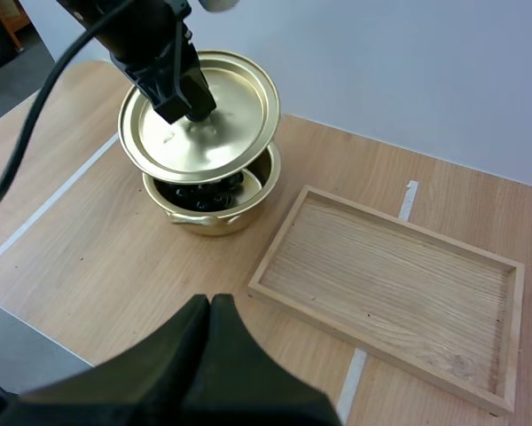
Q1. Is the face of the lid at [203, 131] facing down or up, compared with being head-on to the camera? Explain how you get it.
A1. Normal (right, down, forward): x=-0.06, y=-0.38, z=-0.92
Result: up

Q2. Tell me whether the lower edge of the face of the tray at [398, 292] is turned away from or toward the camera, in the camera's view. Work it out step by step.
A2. Normal (right, down, forward): x=-0.01, y=-0.58, z=-0.82
Result: toward the camera

